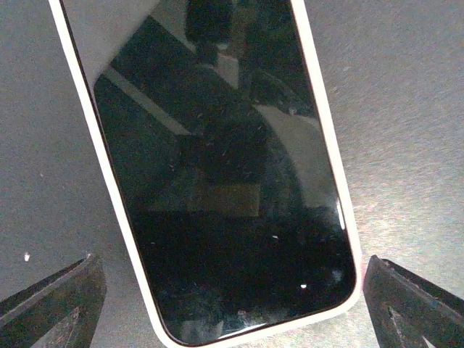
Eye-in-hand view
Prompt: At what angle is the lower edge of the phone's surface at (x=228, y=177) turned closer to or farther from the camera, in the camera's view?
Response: farther from the camera by 5°

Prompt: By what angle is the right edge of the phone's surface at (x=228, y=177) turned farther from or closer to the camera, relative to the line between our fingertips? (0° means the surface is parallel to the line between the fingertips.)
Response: farther from the camera by 3°

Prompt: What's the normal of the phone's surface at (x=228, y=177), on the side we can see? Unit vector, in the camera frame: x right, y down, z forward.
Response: [0.03, 0.07, -1.00]

